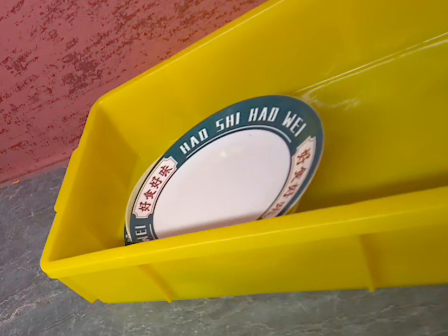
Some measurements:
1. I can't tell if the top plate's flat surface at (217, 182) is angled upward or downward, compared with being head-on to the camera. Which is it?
upward
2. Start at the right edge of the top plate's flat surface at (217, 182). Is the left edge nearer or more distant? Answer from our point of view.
more distant
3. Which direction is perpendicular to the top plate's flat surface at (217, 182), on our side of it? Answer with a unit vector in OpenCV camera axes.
[-0.47, -0.63, -0.62]
